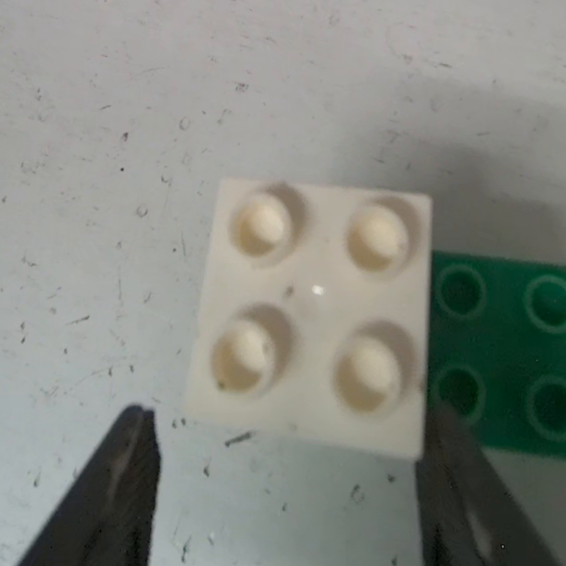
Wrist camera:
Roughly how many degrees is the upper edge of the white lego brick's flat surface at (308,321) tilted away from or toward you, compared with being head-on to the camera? 3° away.
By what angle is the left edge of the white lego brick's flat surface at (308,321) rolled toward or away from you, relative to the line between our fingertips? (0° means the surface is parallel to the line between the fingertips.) 7° away.
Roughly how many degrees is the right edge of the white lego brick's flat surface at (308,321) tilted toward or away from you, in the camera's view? 5° toward.
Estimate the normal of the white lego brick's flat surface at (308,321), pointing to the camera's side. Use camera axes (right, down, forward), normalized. x=-0.13, y=-0.10, z=-0.99
